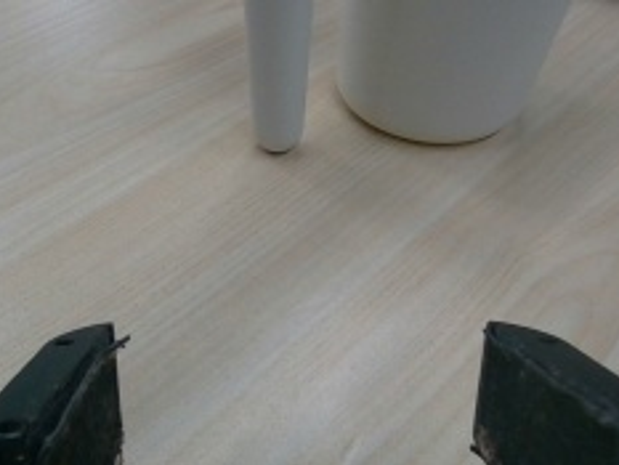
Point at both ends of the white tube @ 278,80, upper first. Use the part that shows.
279,1 and 276,152

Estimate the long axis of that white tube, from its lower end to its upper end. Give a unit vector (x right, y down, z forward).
(0.06, -0.66, -0.75)

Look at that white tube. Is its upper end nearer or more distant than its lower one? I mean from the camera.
nearer

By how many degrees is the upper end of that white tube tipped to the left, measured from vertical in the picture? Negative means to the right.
-1

